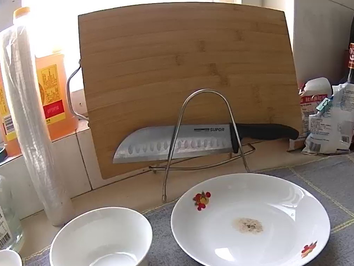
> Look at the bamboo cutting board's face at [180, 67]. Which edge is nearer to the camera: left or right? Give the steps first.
Normal (right, down, forward): [0.29, -0.03, -0.96]
Result: the left edge
